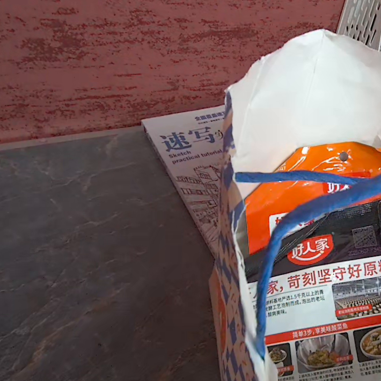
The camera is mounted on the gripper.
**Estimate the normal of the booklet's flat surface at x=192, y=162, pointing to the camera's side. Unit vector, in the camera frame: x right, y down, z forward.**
x=0.01, y=-0.69, z=-0.73

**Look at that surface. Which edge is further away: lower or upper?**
upper

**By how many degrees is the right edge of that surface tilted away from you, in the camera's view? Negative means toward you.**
2

